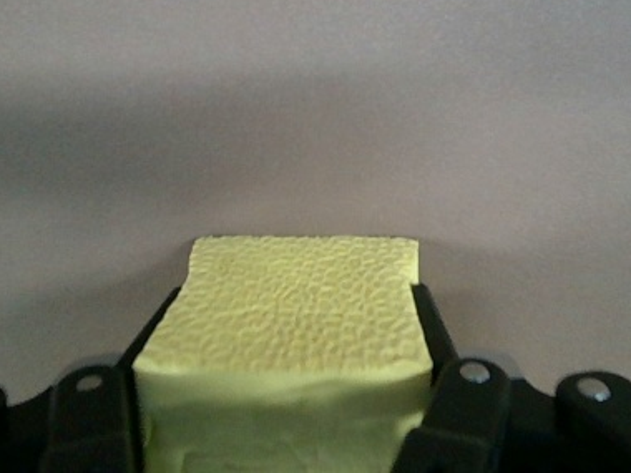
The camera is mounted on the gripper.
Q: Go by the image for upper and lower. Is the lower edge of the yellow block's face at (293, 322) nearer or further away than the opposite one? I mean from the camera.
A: Nearer
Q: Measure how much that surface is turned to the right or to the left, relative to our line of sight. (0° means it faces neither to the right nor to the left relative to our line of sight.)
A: Left by 1°
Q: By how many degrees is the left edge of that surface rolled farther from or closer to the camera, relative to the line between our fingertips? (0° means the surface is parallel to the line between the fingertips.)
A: Closer by 2°
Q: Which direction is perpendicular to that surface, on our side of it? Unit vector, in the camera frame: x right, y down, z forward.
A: (0.01, -0.92, -0.39)
